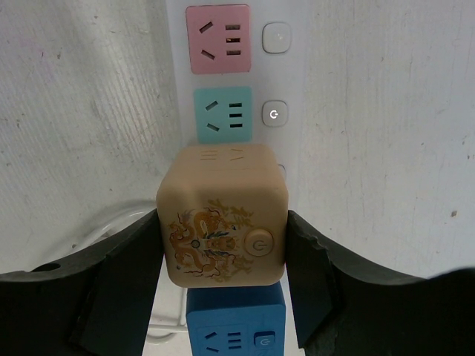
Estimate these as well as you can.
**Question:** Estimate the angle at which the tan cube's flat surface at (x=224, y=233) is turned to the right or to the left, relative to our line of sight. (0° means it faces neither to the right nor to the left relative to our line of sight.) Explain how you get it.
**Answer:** Normal (right, down, forward): x=0.06, y=0.26, z=-0.96
Result: 1° right

